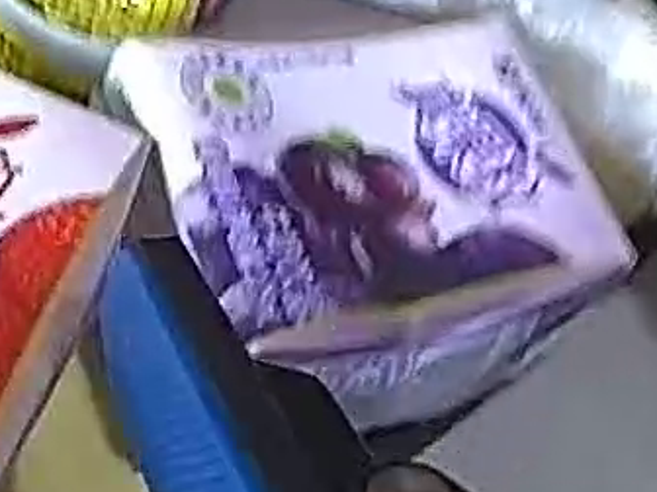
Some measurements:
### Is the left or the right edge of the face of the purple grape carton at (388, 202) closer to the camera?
the left edge

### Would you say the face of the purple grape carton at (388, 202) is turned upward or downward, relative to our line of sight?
upward

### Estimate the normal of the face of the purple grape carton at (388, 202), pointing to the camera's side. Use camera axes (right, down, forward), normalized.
x=0.40, y=-0.48, z=-0.78

